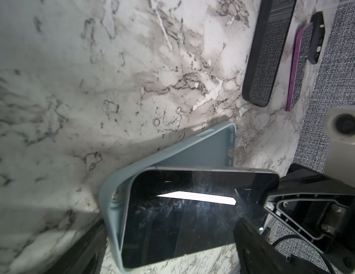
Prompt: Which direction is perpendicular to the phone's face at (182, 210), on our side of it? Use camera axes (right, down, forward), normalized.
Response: (0.49, 0.23, -0.84)

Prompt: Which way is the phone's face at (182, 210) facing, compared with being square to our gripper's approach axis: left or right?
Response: Right.

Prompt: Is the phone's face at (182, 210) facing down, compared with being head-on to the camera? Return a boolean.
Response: True

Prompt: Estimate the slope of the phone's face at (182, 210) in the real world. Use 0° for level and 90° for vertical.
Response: 15 deg.

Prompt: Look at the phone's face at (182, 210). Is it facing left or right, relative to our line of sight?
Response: Right.

